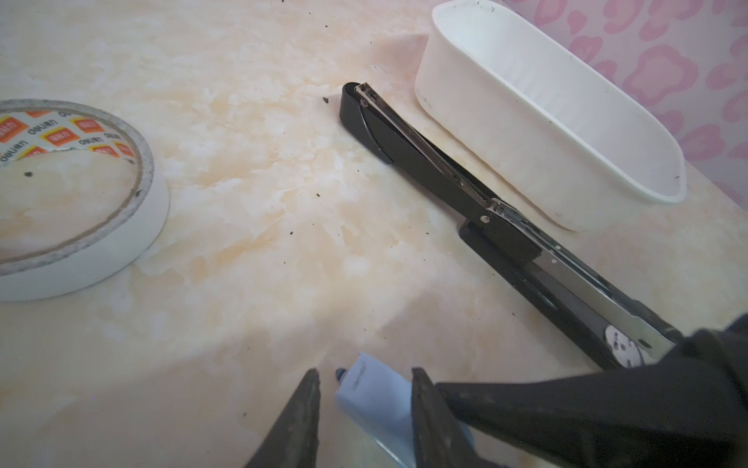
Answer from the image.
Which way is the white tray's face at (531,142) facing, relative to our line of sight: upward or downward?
Down

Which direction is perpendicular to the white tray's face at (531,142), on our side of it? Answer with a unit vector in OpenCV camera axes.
[-0.65, 0.63, -0.41]

